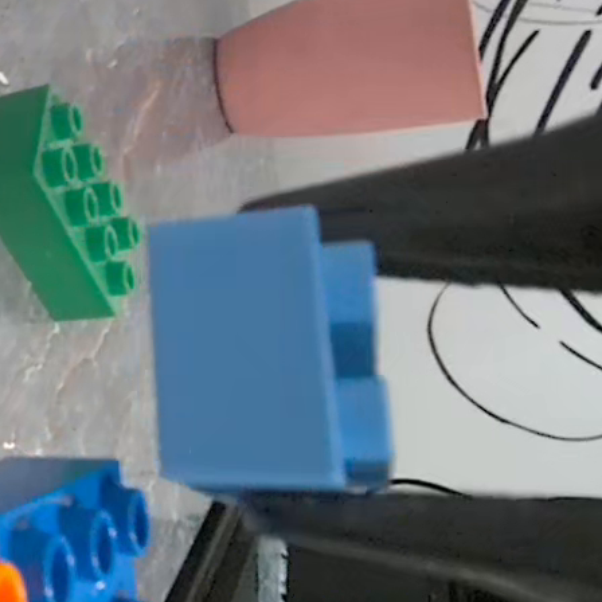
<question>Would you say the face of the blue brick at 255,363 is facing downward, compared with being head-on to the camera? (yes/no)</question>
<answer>no</answer>
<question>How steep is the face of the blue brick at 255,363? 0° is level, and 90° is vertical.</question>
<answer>84 deg</answer>
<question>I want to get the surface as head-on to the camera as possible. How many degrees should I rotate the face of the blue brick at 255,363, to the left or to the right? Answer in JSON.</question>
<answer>{"turn": "right", "degrees": 6}</answer>
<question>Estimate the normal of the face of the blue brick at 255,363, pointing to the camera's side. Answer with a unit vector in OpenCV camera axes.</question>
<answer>(-0.07, -0.21, -0.98)</answer>
